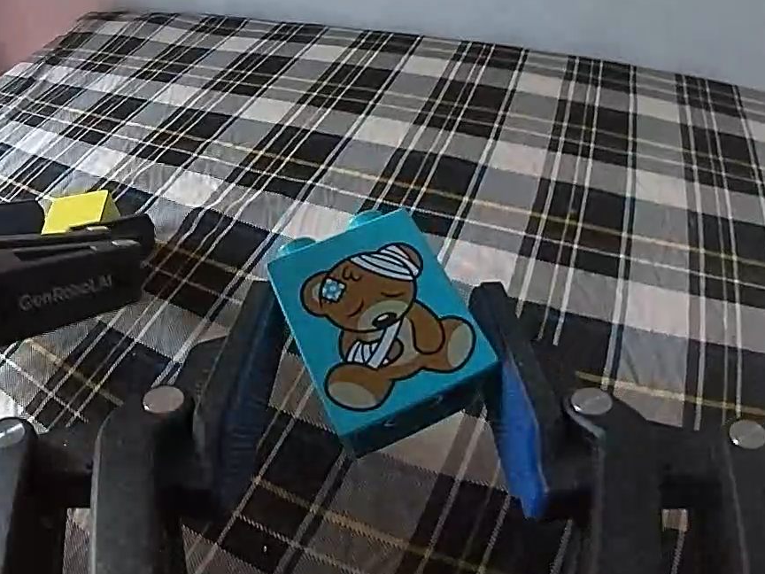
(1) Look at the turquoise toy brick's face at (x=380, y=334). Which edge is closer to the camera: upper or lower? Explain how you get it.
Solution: Normal (right, down, forward): [0.04, -0.45, -0.89]
Result: lower
